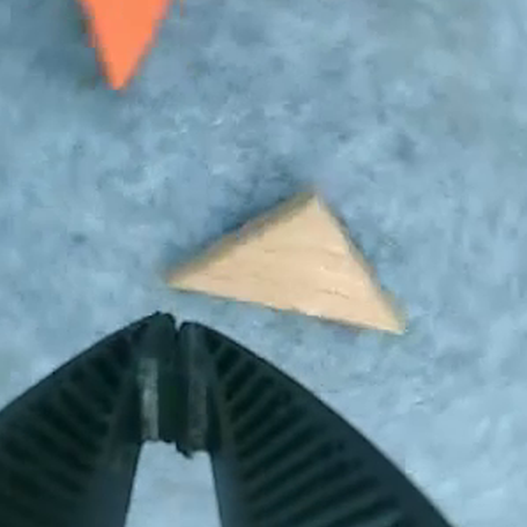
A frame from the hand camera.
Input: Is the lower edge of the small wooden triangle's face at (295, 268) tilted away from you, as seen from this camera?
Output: Yes.
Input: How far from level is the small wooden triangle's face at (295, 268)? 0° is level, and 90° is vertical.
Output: 5°.
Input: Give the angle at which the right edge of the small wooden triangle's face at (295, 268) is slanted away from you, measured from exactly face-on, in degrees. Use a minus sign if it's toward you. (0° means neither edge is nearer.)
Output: 7
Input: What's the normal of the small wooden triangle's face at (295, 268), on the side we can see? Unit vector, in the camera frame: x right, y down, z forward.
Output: (0.08, 0.47, -0.88)
